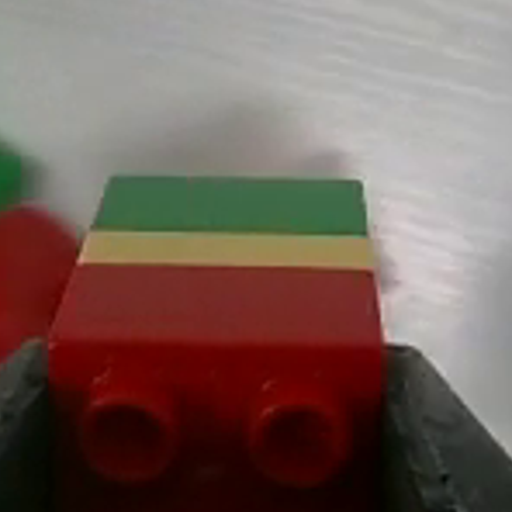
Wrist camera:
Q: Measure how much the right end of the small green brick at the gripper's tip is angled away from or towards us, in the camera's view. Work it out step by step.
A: Ends: right x=365, y=210; left x=95, y=204
Axis, left to right (right, down, forward): [1.00, 0.02, -0.01]
Result: Towards us by 2 degrees.
